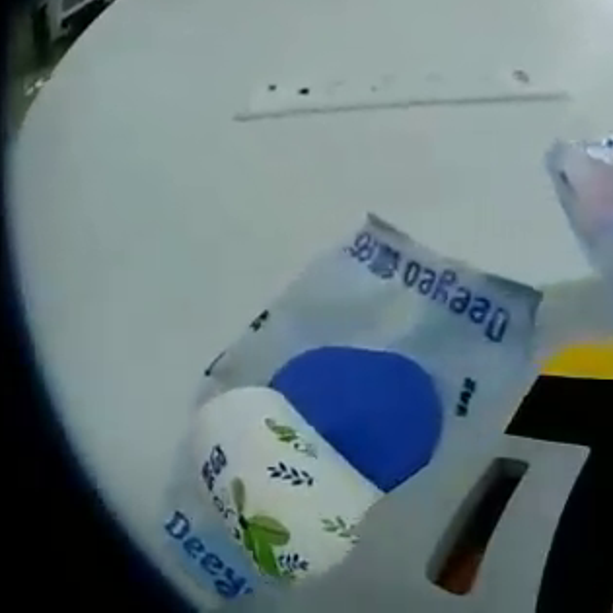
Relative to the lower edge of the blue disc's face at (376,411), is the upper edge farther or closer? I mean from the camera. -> Farther
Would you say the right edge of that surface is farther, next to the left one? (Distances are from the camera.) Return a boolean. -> False
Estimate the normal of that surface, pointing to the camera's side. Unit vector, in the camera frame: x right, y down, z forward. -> (-0.25, -0.46, -0.85)
